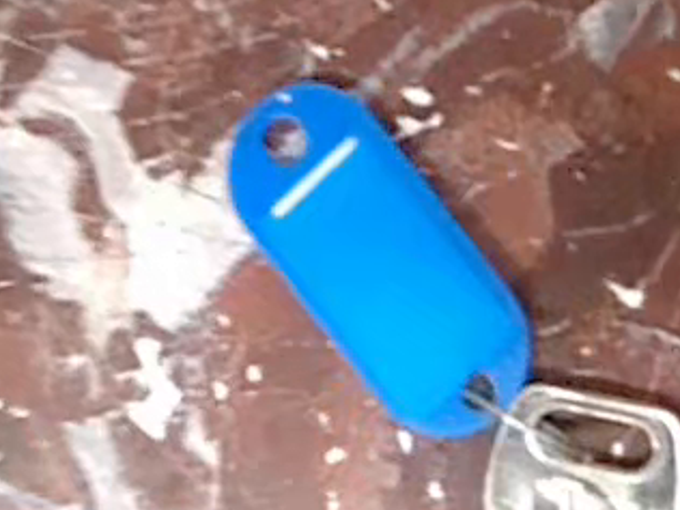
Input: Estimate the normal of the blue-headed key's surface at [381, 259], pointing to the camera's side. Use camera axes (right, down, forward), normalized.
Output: x=-0.21, y=0.07, z=-0.98
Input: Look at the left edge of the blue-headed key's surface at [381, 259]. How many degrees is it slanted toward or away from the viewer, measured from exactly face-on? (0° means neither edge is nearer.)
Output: 11 deg away.
